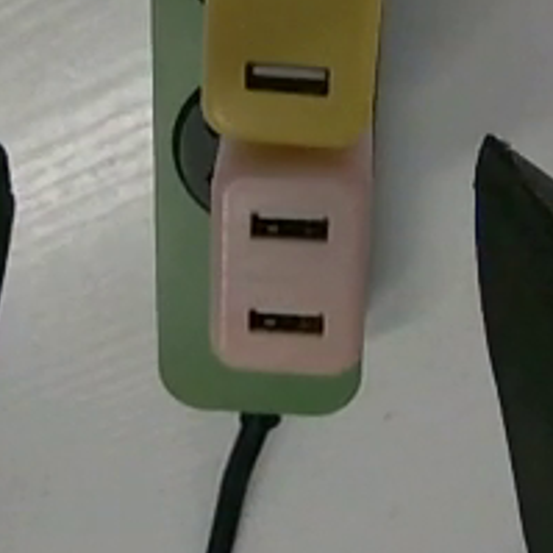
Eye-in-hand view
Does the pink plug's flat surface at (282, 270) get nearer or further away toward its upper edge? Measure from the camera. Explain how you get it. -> Normal (right, down, forward): [-0.11, 0.53, -0.84]
Result: nearer
